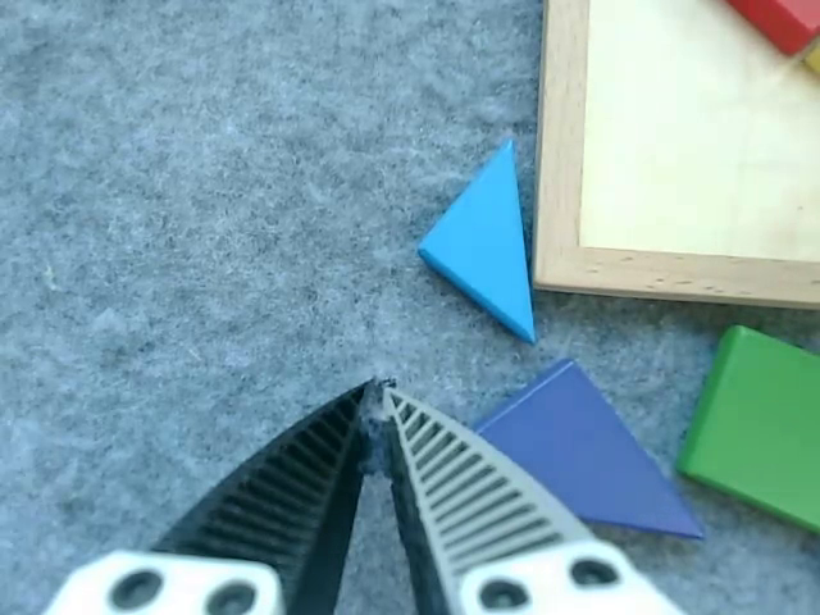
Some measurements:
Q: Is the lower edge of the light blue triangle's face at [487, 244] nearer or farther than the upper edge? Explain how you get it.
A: Normal (right, down, forward): x=-0.09, y=-0.14, z=-0.99
Result: Nearer
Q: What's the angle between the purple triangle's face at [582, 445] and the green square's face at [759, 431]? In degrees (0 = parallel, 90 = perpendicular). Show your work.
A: Normal (right, down, forward): x=-0.08, y=-0.22, z=-0.97
Other normal: x=-0.12, y=-0.18, z=-0.98
Result: 4 degrees
